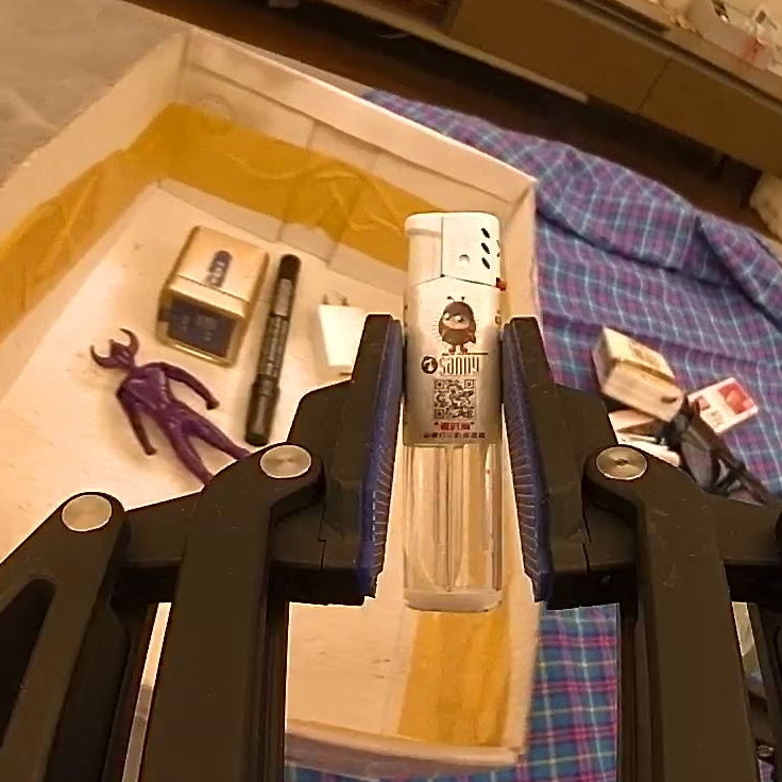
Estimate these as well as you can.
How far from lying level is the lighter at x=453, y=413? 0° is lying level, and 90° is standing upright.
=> 33 deg
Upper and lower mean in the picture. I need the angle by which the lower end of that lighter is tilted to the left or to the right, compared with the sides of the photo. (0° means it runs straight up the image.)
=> Right by 1 deg
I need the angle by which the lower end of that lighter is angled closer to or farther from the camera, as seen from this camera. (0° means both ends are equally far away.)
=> Farther by 2 deg
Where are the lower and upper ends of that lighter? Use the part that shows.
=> x=455, y=611 and x=450, y=213
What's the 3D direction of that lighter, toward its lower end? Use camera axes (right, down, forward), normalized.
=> [0.00, 1.00, 0.00]
